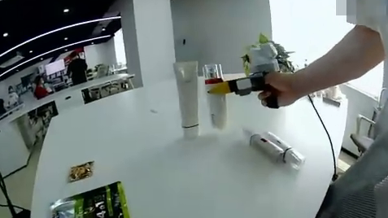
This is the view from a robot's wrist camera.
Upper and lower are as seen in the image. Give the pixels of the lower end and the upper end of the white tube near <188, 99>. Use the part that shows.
<190, 137> and <185, 62>
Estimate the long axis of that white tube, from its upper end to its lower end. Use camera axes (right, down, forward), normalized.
(0.04, 0.96, 0.29)
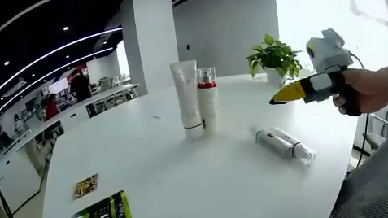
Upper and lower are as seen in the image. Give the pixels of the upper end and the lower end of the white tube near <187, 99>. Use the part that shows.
<181, 61> and <194, 137>
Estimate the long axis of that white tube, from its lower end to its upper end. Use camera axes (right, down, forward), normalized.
(-0.15, -0.95, -0.26)
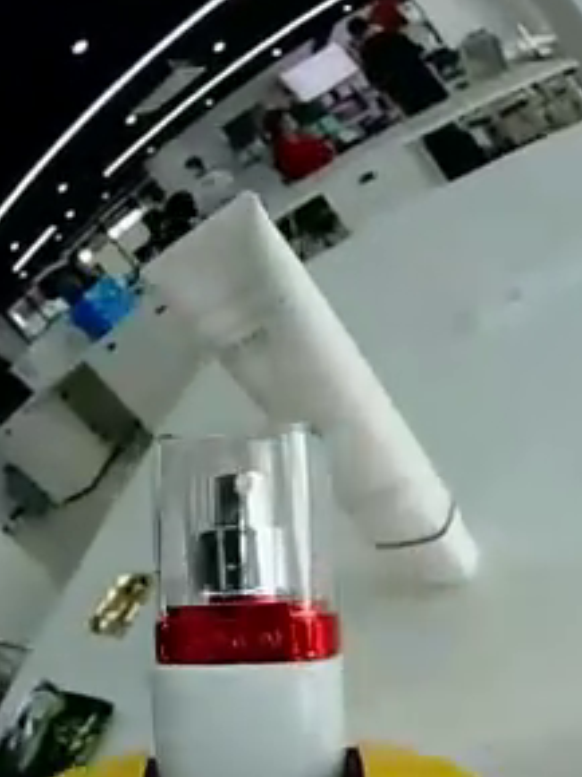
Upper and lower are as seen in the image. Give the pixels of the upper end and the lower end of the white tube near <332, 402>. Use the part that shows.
<194, 228> and <458, 584>
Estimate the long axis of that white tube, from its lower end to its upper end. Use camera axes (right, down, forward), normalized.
(-0.58, -0.76, -0.29)
